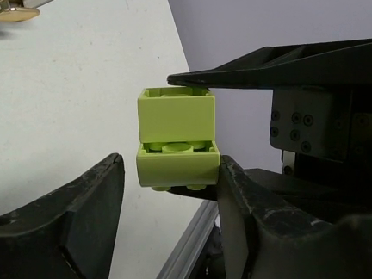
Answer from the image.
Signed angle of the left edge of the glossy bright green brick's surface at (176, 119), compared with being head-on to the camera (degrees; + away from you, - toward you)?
-1
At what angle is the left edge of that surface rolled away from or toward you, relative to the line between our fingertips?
2 degrees toward me
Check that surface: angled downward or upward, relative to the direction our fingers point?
upward
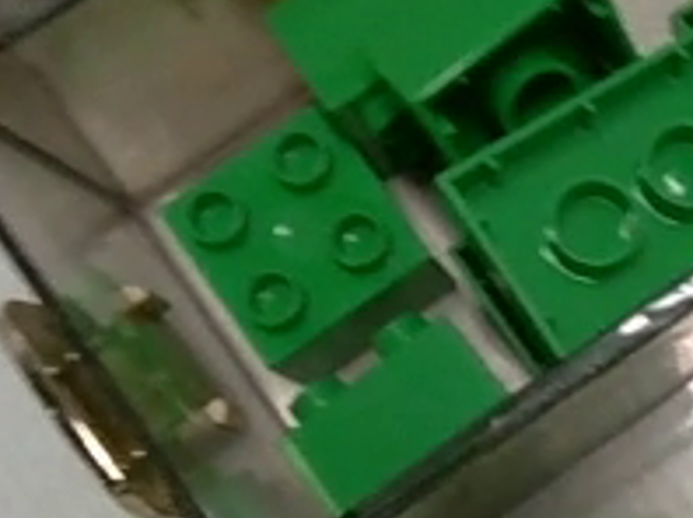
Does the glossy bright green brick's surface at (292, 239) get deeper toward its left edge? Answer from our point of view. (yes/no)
yes
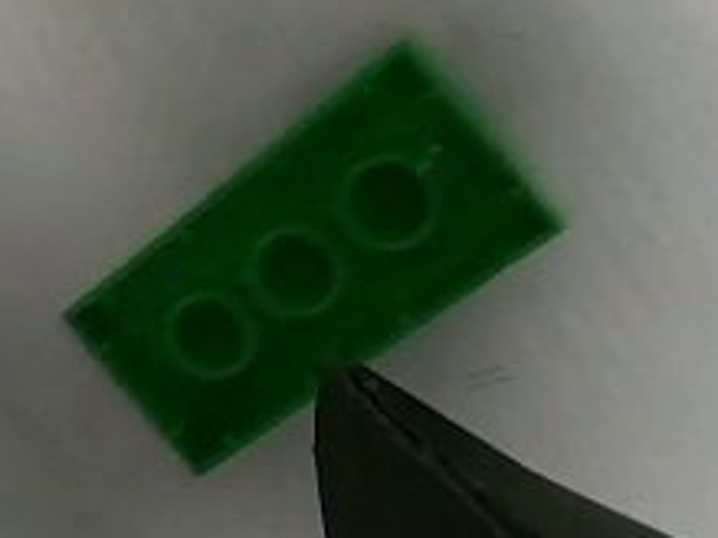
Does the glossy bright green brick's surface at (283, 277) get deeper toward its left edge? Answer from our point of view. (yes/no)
yes
